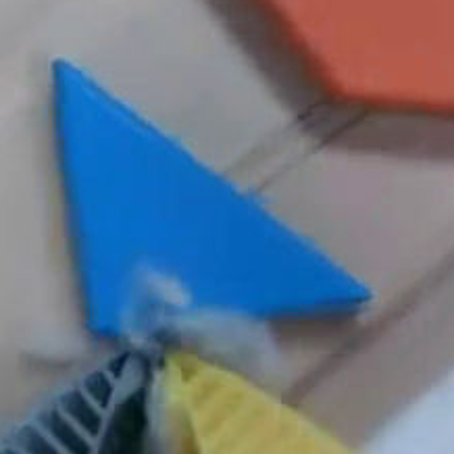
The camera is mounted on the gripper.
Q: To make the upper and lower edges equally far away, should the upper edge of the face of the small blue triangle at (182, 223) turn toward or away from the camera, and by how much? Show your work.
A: Normal (right, down, forward): [0.01, 0.09, -1.00]
Result: turn it 5° away from the camera
